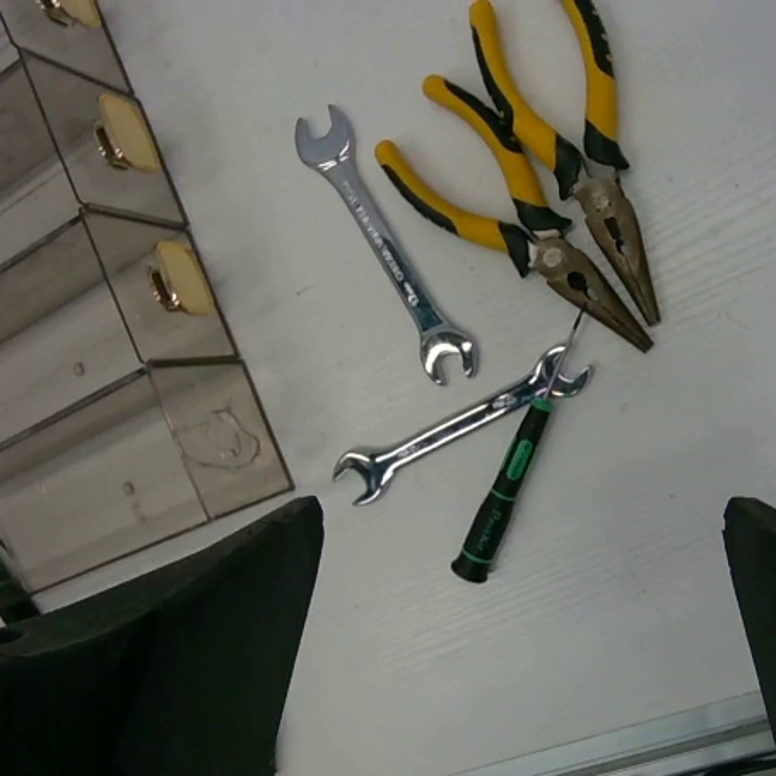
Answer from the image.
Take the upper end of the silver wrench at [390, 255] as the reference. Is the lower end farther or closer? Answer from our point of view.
Closer.
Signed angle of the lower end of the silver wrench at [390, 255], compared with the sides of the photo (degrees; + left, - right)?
-29
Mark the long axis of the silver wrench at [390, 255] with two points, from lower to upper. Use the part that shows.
[461, 382] and [310, 112]
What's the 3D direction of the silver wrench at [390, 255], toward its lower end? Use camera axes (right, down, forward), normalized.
[0.47, 0.87, -0.18]
